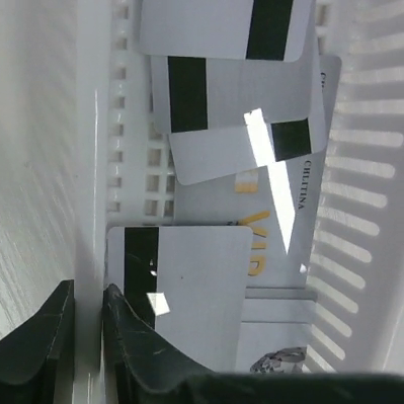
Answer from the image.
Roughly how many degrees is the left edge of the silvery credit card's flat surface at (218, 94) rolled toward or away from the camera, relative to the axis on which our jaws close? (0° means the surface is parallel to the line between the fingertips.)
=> 0 degrees.
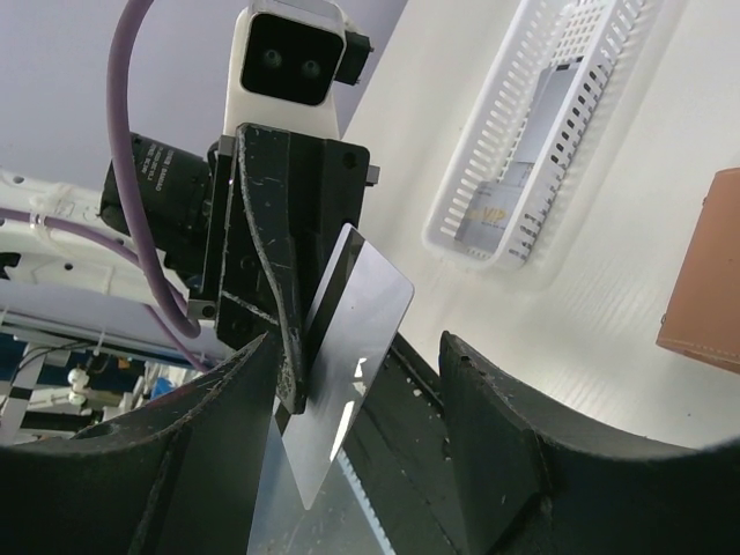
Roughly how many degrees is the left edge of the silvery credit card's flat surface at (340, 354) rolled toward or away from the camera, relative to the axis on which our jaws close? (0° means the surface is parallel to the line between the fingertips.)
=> Away by 56 degrees.
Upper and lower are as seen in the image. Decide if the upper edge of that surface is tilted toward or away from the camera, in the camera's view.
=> Away.
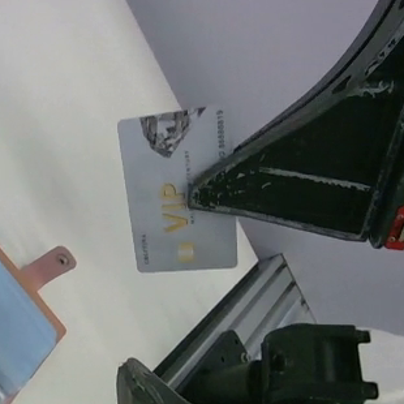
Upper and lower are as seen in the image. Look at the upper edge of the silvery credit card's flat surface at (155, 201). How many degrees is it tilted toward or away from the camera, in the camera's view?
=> Toward by 20 degrees.
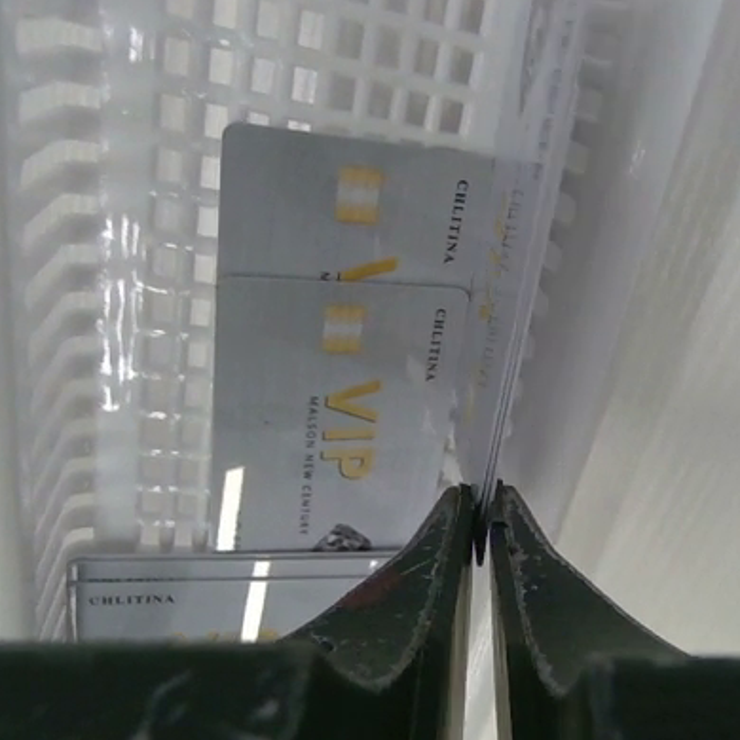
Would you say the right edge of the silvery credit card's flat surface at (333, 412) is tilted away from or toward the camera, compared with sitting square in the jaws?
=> Away.
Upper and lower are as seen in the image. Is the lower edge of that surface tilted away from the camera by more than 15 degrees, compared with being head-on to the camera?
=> Yes.
